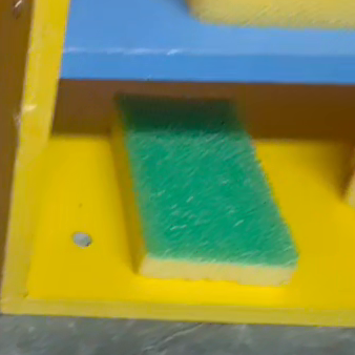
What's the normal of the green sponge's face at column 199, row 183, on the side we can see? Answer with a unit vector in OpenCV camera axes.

(0.21, -0.73, -0.66)

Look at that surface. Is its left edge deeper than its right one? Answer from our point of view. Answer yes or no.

No.

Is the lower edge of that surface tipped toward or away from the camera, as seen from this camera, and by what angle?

48 deg toward the camera.

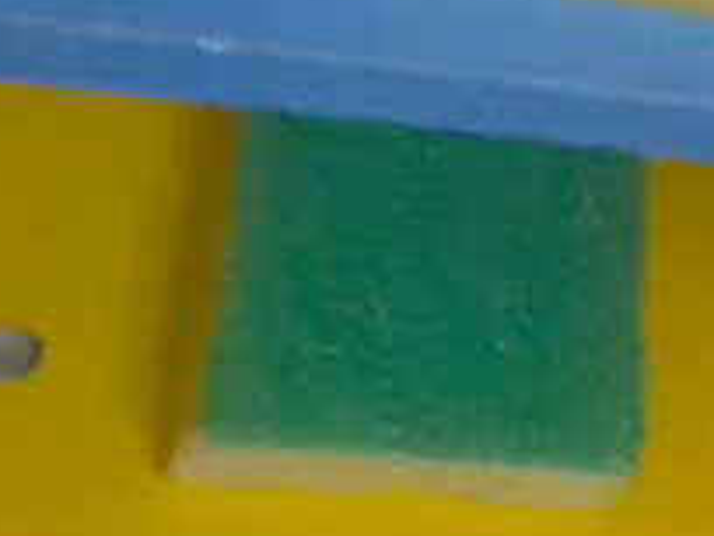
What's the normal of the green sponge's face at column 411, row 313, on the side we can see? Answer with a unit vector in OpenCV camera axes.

(0.16, -0.48, -0.86)

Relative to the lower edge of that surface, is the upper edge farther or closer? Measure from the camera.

Farther.

